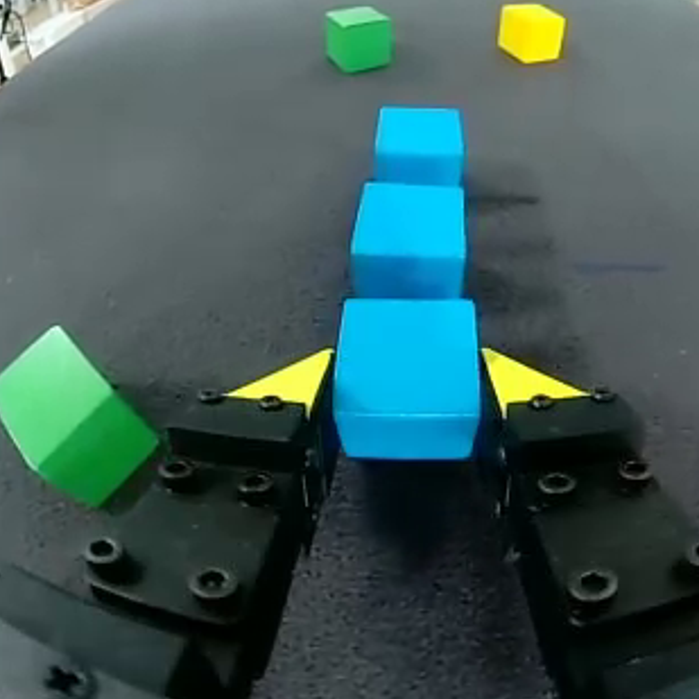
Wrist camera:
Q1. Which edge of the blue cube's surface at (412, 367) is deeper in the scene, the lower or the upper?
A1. upper

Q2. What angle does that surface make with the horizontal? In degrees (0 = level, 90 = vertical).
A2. 1 degree

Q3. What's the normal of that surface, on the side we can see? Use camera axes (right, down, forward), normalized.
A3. x=-0.09, y=-0.51, z=-0.85

